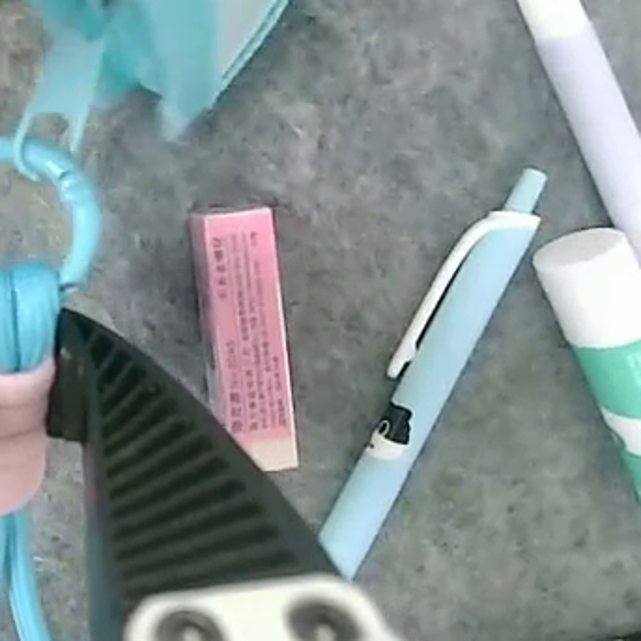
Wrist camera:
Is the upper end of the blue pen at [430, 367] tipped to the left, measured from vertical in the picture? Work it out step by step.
Ends: upper [529, 166]; lower [332, 567]
Result: No
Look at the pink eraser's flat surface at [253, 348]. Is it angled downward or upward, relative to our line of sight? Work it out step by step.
Normal (right, down, forward): [0.34, 0.14, -0.93]
Result: Down
